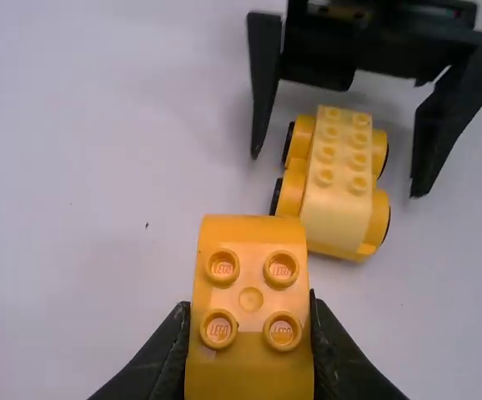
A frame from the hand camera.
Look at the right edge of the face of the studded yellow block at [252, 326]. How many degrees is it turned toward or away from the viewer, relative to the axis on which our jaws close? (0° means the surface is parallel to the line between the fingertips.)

3 degrees toward.

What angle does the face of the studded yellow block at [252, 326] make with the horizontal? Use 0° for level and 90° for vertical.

10 degrees.

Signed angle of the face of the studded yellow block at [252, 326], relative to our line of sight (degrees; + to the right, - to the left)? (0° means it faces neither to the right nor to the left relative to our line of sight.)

-1

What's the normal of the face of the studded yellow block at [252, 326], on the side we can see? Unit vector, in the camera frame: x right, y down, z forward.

[-0.06, -0.47, -0.88]

